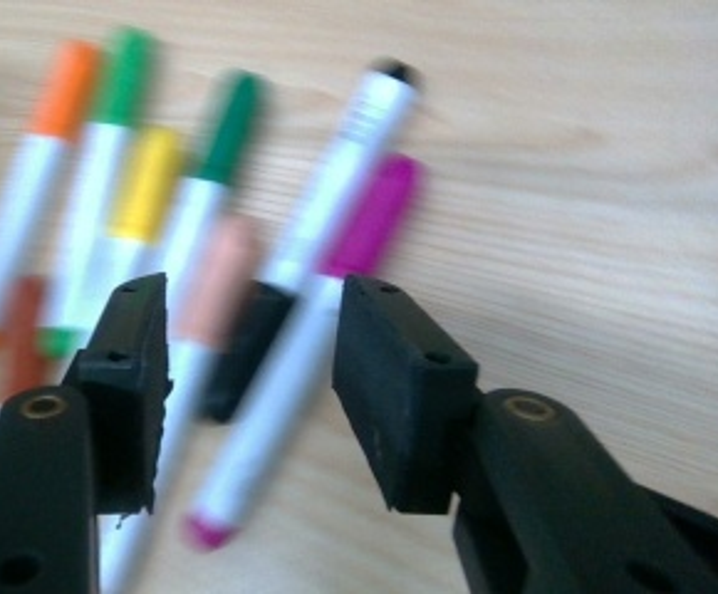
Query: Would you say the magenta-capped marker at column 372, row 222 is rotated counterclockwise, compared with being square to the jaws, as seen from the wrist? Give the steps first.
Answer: Ends: upper column 407, row 157; lower column 340, row 283
Axis, lower to upper (right, down, forward): [0.44, -0.86, 0.24]
Fingers: [-0.27, -0.31, 0.91]
Result: Nope.
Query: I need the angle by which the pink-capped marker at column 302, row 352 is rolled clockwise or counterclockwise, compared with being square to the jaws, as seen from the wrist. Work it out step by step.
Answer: Ends: upper column 403, row 156; lower column 200, row 549
Axis, lower to upper (right, down, forward): [0.43, -0.88, 0.20]
Fingers: [-0.27, -0.31, 0.91]
Result: 30° CW.
